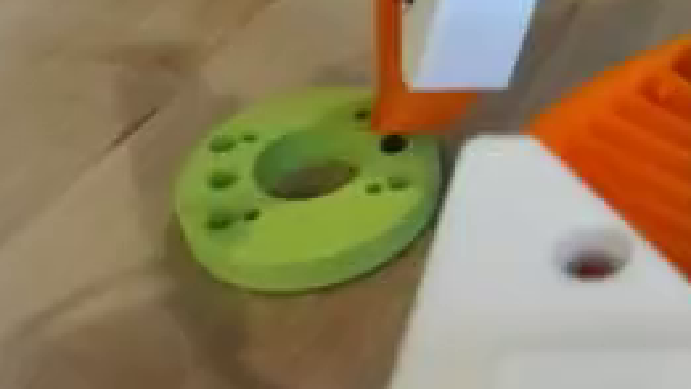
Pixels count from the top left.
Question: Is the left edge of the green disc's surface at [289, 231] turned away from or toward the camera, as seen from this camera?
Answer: Away

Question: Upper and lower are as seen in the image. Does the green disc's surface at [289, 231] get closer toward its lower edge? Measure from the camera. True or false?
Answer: True

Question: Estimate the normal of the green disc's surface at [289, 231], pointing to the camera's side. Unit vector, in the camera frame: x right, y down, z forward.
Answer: (-0.16, -0.69, -0.71)

